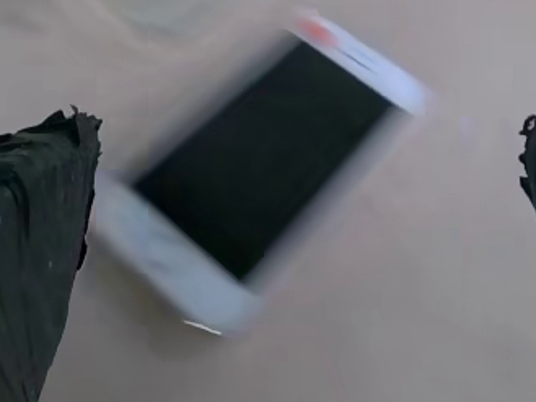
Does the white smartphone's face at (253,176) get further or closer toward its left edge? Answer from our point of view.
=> Closer.
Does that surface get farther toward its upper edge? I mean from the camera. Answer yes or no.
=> Yes.
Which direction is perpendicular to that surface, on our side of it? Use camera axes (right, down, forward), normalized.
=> (0.19, -0.45, -0.87)
